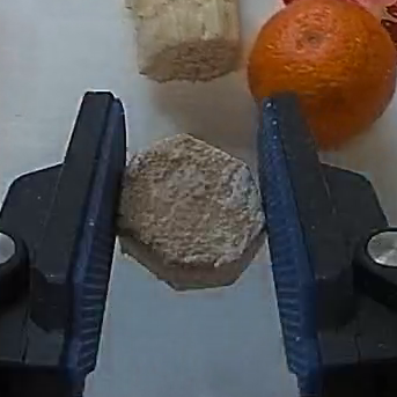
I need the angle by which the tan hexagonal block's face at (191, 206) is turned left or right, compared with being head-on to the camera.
3° right
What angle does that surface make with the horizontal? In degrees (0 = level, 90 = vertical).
5°
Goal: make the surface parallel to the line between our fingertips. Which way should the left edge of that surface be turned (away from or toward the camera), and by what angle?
turn it 2° away from the camera
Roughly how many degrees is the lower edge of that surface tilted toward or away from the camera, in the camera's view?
12° toward
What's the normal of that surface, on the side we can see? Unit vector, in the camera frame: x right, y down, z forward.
(0.06, -0.21, -0.98)
